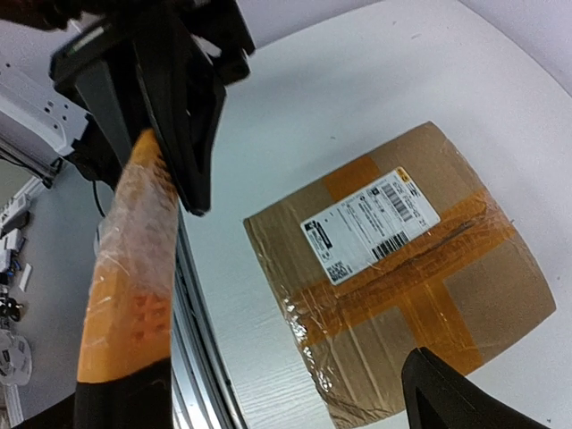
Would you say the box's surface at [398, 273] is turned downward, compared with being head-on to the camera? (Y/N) N
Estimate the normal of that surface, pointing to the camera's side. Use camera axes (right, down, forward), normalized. (-0.27, -0.36, -0.90)
